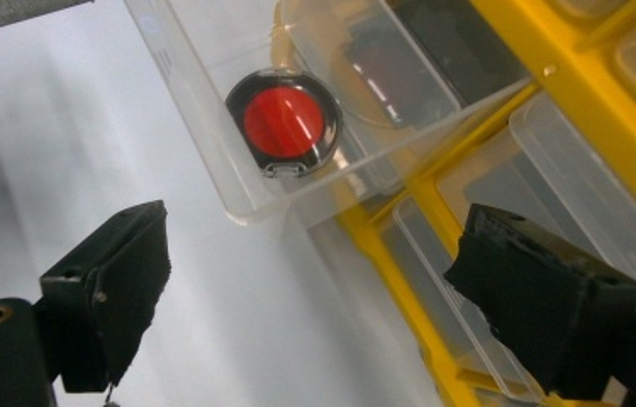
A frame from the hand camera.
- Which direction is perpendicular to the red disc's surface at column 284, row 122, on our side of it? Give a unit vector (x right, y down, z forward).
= (0.18, -0.29, -0.94)
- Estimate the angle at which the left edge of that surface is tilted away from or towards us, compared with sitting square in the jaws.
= Towards us by 4°
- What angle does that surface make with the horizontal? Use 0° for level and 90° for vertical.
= 1°
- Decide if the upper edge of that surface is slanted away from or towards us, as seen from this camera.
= Away from us
